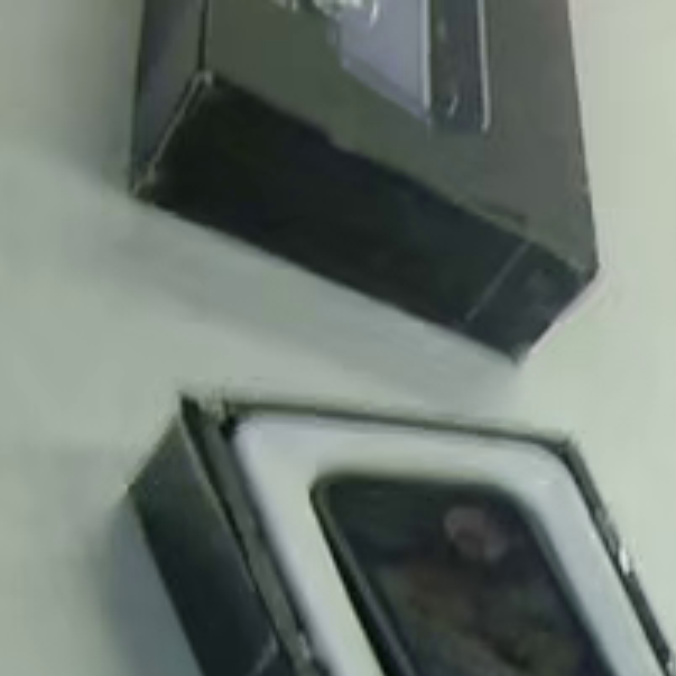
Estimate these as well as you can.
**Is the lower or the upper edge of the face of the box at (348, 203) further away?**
lower

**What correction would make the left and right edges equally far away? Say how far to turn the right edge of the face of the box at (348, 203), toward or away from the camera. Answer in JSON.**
{"turn": "away", "degrees": 3}

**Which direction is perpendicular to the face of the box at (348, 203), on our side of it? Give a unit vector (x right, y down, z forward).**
[-0.03, 0.70, -0.71]

